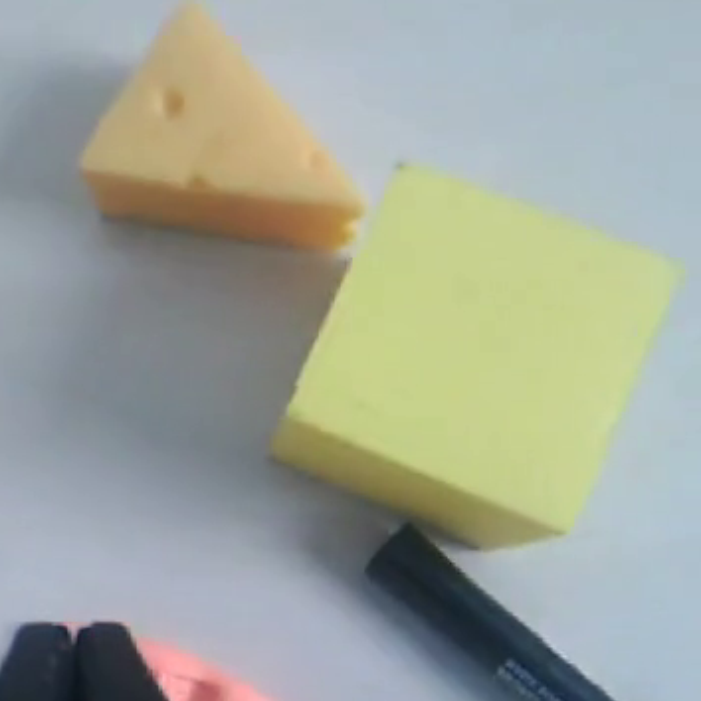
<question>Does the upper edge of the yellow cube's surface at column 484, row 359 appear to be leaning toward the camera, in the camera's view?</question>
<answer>no</answer>
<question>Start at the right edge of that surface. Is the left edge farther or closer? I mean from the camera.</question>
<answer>closer</answer>
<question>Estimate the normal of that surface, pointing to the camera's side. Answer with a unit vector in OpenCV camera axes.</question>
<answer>[0.13, -0.22, -0.97]</answer>
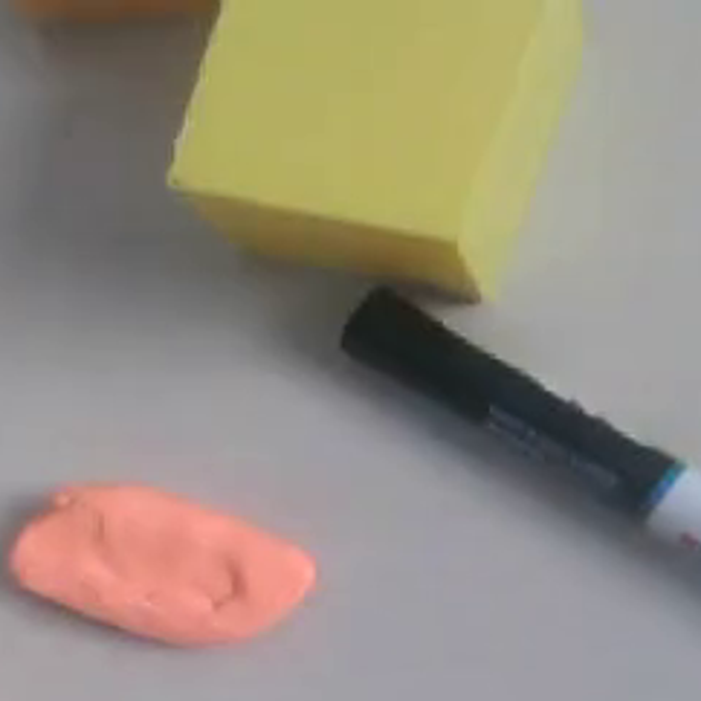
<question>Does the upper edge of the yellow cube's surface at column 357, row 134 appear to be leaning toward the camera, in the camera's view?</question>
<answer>no</answer>
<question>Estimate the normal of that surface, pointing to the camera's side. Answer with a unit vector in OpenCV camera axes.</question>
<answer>[-0.18, -0.22, -0.96]</answer>
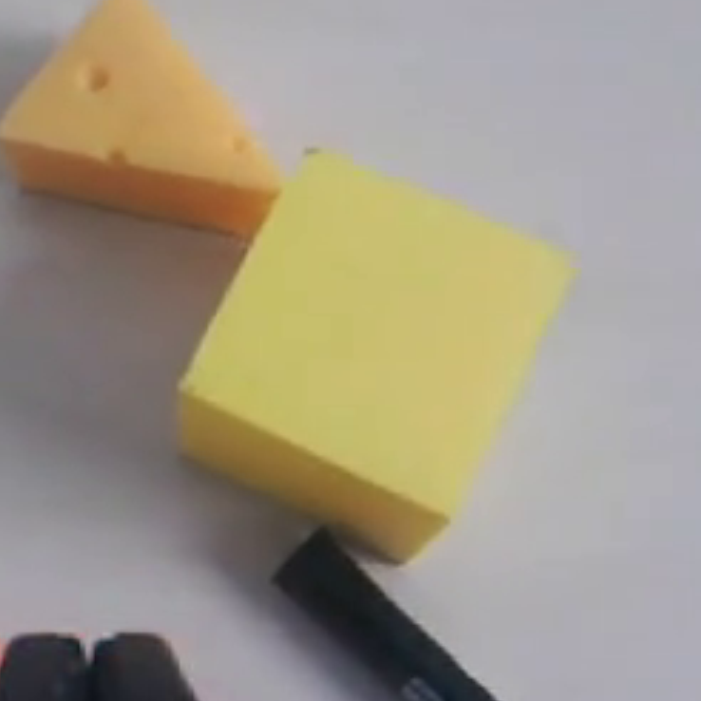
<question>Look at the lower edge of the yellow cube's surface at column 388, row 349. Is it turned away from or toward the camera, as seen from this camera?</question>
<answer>toward</answer>
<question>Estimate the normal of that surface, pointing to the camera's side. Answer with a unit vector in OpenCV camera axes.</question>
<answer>[0.10, -0.31, -0.94]</answer>
